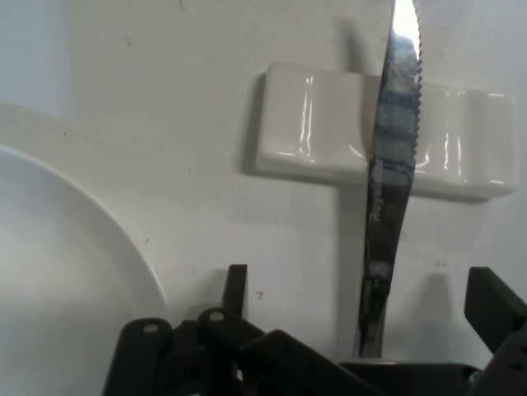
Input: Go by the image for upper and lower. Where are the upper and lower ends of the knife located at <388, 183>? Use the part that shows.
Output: <411, 0> and <367, 358>
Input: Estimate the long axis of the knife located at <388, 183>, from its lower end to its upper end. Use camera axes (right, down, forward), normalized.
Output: x=0.11, y=-0.99, z=-0.03
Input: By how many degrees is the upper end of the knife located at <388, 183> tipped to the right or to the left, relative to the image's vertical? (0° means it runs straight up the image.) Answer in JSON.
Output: {"direction": "right", "degrees": 7}
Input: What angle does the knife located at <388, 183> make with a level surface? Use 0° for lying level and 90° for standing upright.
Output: 9 degrees
